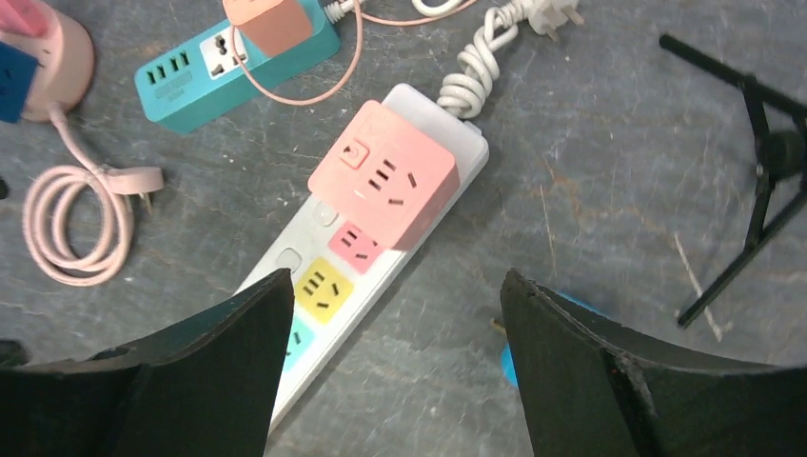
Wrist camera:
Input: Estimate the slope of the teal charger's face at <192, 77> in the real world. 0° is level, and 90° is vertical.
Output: 0 degrees
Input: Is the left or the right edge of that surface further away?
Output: left
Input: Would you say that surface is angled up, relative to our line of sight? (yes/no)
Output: yes
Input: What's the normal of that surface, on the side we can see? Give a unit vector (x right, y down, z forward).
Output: x=-0.19, y=-0.10, z=-0.98
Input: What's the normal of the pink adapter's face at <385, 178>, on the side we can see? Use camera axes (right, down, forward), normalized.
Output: x=-0.17, y=-0.09, z=-0.98
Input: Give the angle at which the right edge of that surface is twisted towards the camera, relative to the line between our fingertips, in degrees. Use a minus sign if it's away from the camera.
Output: 10
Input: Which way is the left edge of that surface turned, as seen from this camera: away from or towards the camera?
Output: away
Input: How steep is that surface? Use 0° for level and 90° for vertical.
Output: 1 degree
